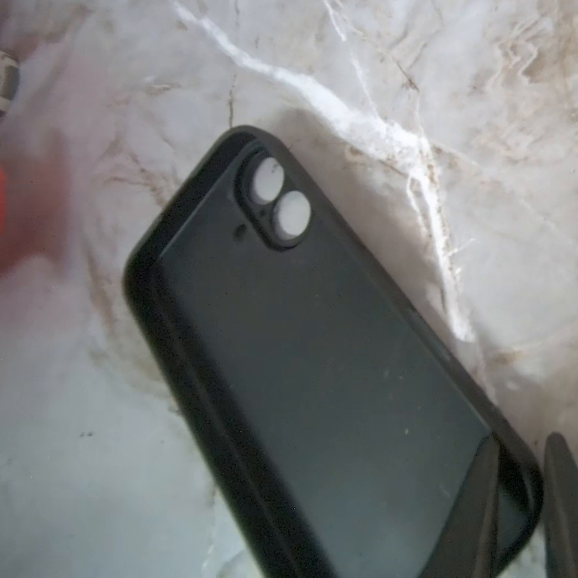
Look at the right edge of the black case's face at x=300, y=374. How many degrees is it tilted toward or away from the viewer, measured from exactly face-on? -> 44° toward.
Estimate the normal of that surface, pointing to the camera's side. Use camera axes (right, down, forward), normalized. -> (-0.72, -0.07, -0.69)
